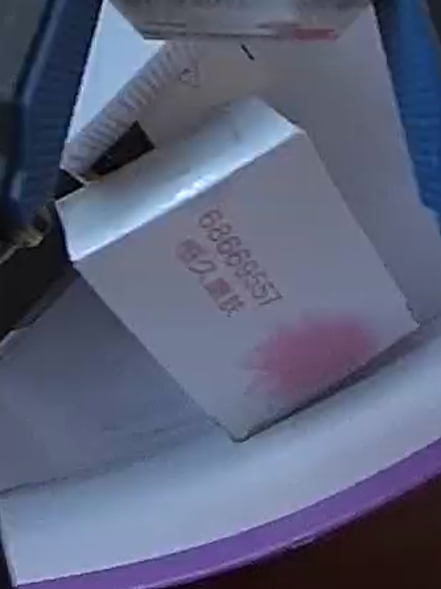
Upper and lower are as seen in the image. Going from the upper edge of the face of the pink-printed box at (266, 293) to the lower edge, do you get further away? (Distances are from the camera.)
Yep.
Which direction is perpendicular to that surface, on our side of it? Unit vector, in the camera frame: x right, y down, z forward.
x=0.32, y=0.54, z=-0.78
